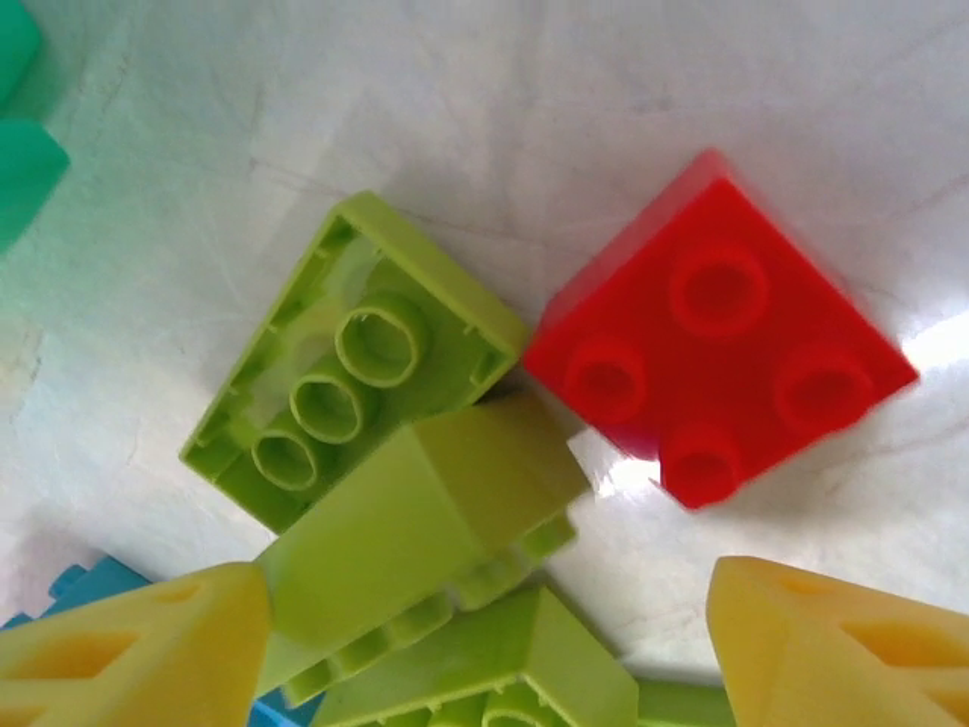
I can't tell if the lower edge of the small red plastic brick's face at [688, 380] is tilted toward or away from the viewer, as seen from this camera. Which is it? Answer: away
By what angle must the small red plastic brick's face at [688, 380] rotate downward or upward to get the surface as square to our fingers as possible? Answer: turn it up by 1°
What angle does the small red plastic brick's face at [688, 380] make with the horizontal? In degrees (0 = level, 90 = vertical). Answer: 2°
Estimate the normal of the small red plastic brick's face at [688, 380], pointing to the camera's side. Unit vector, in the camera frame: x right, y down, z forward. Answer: (-0.26, 0.44, -0.86)
